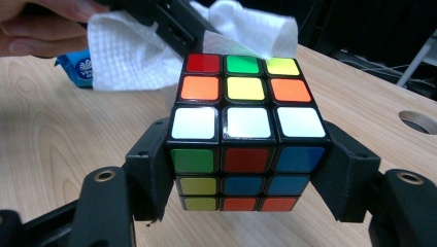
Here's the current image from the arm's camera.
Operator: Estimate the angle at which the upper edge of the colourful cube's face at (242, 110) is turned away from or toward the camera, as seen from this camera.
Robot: 41 degrees away
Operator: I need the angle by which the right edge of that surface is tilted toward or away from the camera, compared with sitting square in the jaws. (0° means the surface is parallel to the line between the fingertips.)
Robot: 2 degrees away
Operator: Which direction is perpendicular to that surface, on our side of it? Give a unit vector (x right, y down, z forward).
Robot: (0.05, -0.60, -0.80)
